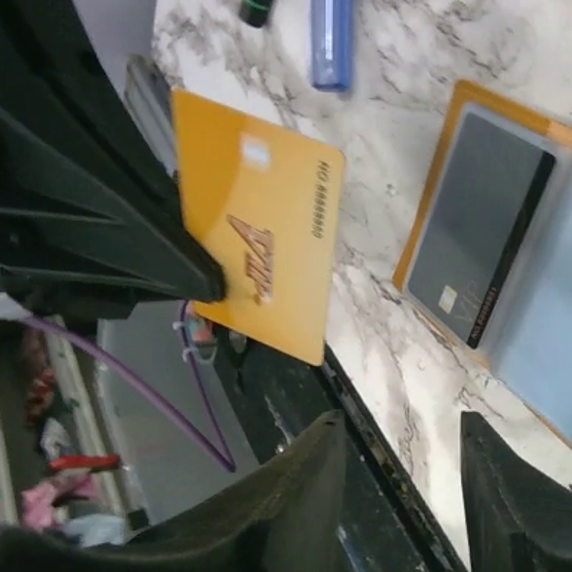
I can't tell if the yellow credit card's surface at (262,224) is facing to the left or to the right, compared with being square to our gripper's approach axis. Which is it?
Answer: To the left.
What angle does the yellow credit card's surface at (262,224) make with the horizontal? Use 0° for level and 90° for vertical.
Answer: 39 deg.
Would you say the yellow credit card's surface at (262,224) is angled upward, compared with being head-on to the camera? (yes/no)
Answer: No.
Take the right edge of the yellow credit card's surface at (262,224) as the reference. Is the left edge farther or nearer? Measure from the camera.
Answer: Farther.
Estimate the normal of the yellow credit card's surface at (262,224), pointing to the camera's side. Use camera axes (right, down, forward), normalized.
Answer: [-0.50, 0.55, -0.67]
